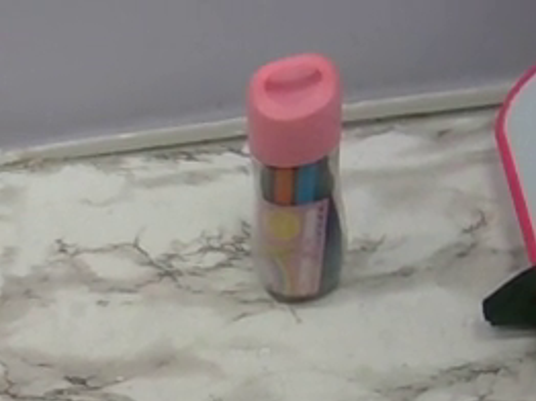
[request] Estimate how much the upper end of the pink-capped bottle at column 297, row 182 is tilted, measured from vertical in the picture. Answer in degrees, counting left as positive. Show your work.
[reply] Ends: upper column 289, row 57; lower column 303, row 300
Result: 3
